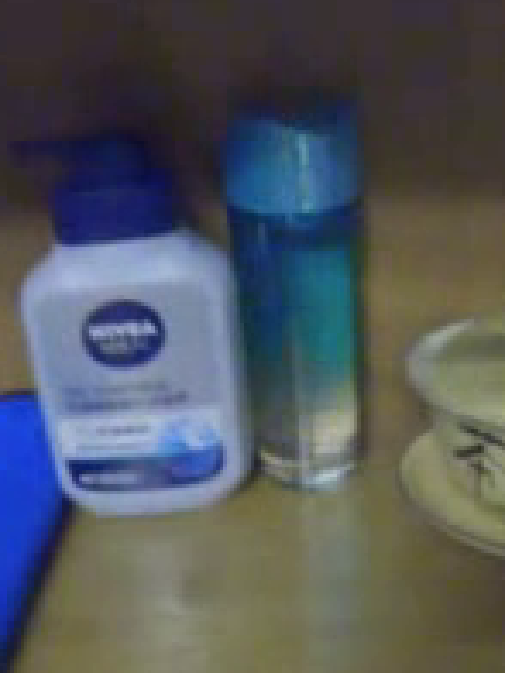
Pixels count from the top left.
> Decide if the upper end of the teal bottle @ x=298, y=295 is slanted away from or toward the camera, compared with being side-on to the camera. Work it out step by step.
Ends: upper x=274, y=103; lower x=323, y=490
Axis, lower to upper (right, down, forward): x=-0.13, y=-0.88, z=-0.45
Result: toward
